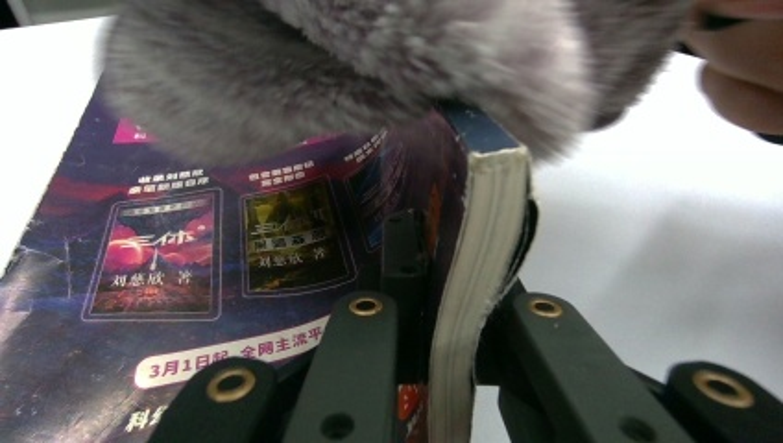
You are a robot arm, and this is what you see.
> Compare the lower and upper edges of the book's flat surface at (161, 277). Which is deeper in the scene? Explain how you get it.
Normal (right, down, forward): (0.04, -0.70, -0.71)
Result: the upper edge
